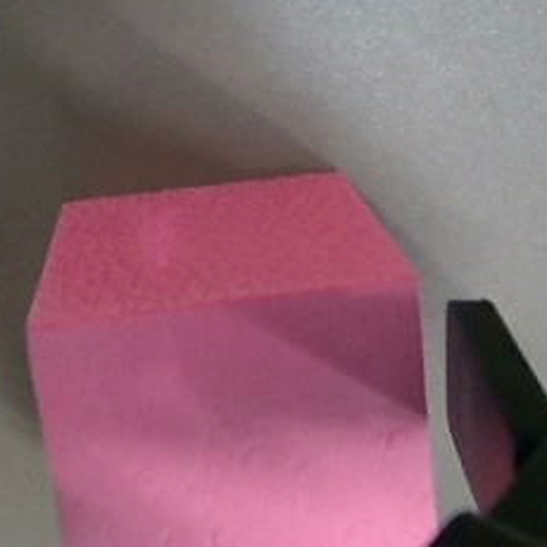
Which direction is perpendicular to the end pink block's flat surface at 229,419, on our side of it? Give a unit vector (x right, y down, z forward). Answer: (0.09, 0.37, -0.92)
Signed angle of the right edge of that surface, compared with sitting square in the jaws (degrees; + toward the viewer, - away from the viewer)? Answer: -3
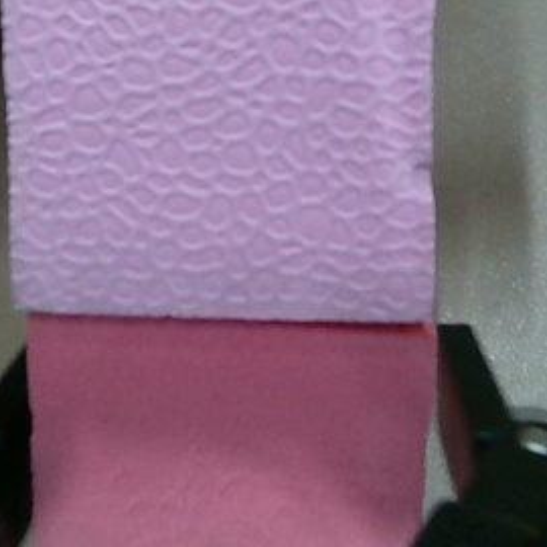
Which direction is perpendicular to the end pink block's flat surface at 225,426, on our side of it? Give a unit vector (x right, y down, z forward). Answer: (-0.08, 0.37, -0.92)
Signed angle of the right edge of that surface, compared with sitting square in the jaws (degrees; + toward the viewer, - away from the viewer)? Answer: 3
